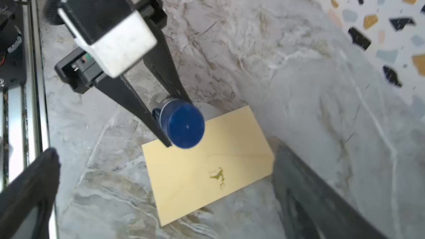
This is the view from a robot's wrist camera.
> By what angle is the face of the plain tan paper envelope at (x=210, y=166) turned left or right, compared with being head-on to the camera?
15° right.
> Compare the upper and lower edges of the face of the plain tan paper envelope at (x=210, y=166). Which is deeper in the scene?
Upper.
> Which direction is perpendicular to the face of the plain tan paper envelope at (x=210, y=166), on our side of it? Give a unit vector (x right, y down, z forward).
[0.26, -0.31, -0.92]
